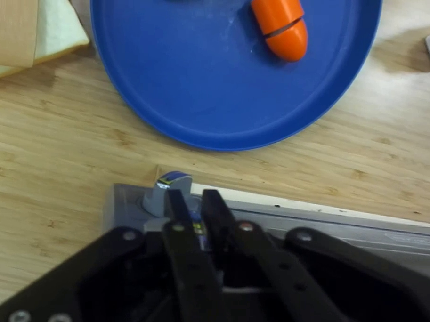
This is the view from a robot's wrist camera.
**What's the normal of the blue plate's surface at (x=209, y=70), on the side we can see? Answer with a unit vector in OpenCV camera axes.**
(0.29, 0.18, -0.94)

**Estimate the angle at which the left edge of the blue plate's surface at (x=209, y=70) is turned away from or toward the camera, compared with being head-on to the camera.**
toward by 16 degrees

